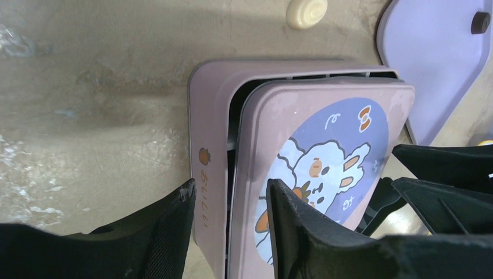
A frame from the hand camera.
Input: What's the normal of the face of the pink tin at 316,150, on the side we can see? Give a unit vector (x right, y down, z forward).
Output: [0.53, 0.38, -0.75]
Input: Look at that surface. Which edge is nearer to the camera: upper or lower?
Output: upper
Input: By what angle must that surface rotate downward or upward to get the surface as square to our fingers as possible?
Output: turn it down by 20°
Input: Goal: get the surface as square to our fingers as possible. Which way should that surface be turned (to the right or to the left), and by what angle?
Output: turn it left by 34°
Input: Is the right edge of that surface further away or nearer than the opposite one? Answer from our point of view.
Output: further away
